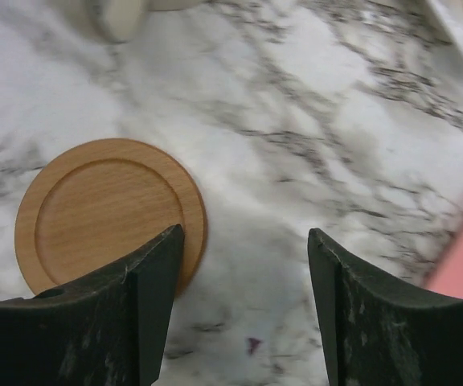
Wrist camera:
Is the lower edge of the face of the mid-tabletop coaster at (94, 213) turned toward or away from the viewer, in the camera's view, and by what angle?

4° toward

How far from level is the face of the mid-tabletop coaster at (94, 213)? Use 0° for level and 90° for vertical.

1°

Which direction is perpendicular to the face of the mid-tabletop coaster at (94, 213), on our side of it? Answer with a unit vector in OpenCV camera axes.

[-0.01, -0.12, -0.99]

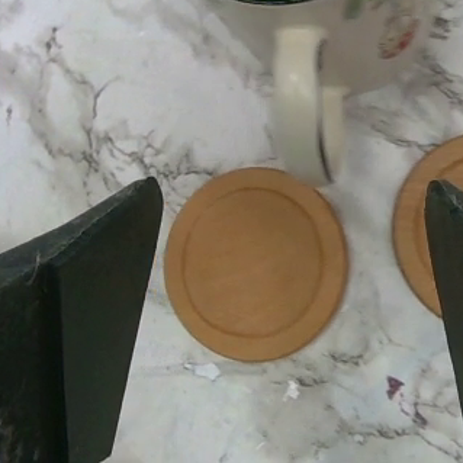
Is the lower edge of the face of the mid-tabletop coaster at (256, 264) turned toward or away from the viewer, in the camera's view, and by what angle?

0°

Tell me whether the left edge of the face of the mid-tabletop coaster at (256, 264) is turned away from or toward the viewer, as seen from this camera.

away

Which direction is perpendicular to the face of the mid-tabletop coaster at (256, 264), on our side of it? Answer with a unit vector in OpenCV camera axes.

[-0.34, -0.06, -0.94]

